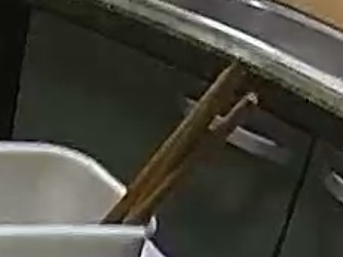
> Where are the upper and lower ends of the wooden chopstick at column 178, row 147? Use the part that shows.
column 242, row 66 and column 112, row 229
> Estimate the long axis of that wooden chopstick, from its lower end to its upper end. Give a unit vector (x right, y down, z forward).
x=0.58, y=-0.74, z=-0.32
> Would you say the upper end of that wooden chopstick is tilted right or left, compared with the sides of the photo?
right
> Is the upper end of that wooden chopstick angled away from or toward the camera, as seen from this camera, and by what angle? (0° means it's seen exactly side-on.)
toward by 20 degrees
